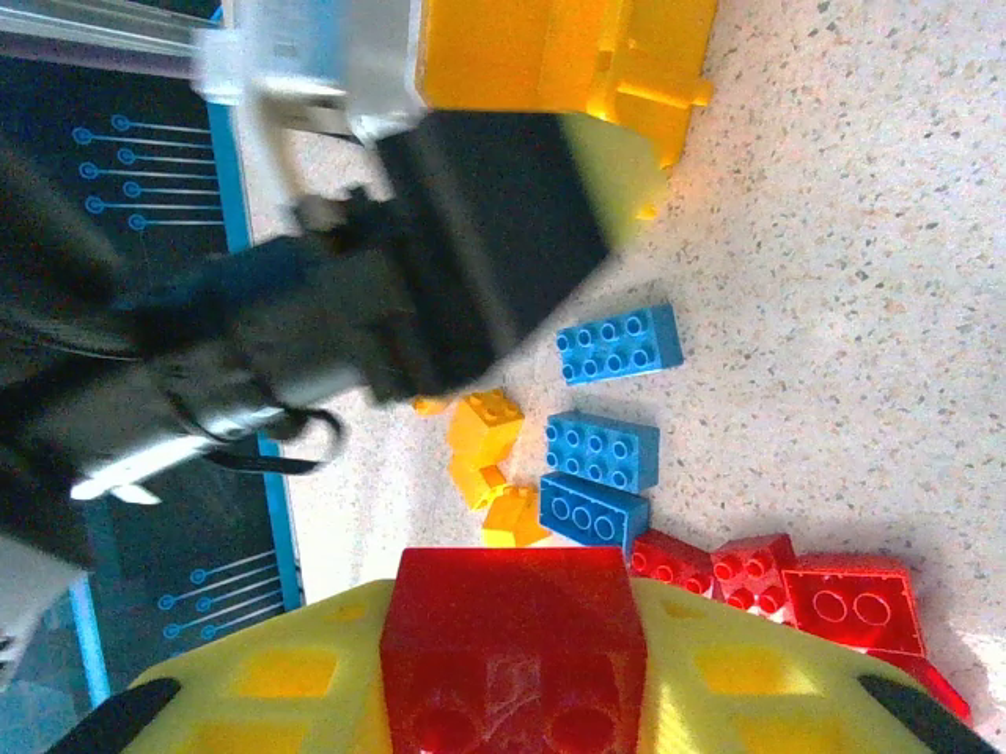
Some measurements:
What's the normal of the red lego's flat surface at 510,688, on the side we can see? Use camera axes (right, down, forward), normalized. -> (-0.01, 0.24, -0.97)
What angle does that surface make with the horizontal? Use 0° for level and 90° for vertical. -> 47°
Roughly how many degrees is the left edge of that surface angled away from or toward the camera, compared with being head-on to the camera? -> 0°
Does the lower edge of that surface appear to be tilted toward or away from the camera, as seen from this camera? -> away
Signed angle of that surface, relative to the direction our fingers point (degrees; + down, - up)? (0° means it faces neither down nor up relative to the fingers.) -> -12
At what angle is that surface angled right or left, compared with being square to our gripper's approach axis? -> 0°
